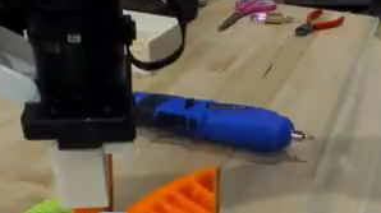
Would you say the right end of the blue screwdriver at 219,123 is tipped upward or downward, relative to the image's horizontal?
downward

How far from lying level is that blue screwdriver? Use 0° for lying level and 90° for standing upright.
1°

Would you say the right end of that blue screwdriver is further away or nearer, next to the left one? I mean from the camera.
nearer

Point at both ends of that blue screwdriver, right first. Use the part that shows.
306,139 and 132,106

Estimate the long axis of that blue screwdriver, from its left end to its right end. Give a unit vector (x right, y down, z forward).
x=0.92, y=0.16, z=-0.37

